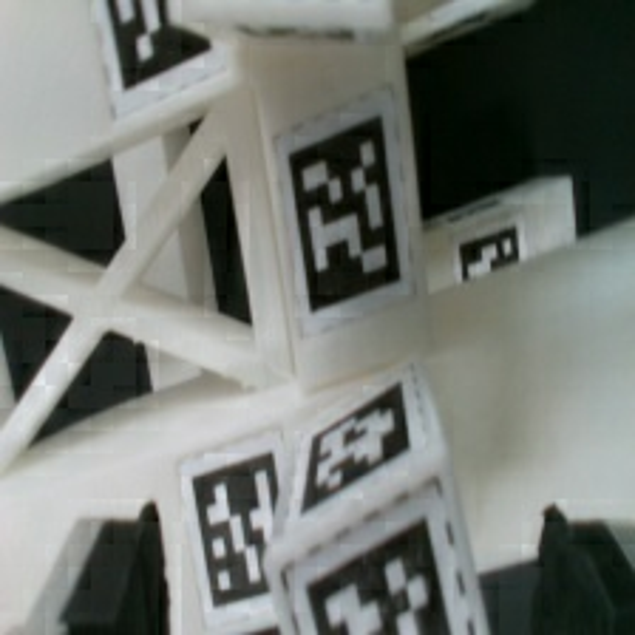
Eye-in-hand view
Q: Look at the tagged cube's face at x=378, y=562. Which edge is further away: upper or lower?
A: the lower edge
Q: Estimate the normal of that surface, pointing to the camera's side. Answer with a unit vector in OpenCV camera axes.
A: x=-0.08, y=0.22, z=-0.97
